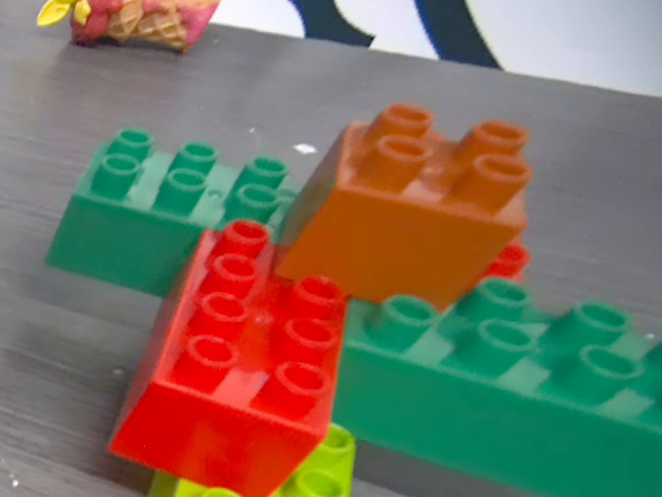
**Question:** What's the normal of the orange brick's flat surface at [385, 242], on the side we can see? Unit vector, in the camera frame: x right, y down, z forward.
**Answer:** (0.17, 0.38, -0.91)

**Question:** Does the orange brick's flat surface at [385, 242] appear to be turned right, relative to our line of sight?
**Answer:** yes

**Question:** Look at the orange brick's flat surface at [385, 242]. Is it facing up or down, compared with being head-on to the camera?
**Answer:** down

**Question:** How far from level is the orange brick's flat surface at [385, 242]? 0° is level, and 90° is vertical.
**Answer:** 83 degrees

